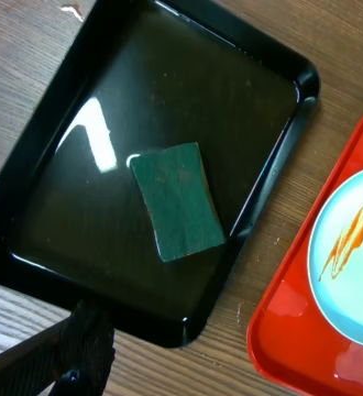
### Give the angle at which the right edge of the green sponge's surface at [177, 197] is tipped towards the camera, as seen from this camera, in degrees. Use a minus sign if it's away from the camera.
7

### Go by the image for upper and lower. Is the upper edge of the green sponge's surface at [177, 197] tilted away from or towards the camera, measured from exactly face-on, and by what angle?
4° towards the camera

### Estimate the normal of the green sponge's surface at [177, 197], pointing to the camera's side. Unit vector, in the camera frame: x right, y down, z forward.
x=-0.11, y=0.07, z=-0.99

